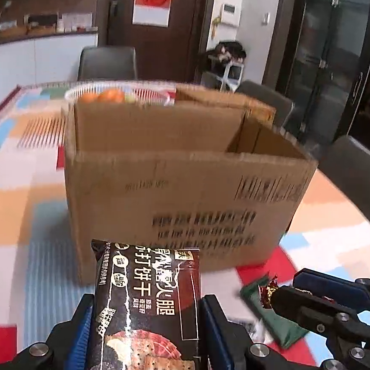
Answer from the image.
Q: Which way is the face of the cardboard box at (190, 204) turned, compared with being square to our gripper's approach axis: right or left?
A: Right
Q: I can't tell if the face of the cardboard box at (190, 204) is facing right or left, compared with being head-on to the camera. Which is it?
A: Right
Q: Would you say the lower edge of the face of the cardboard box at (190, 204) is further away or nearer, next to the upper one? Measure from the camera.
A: Further away
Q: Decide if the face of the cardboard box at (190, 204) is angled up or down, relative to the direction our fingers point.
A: Down
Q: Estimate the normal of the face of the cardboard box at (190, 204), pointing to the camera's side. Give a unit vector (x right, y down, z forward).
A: [0.30, 0.57, -0.77]
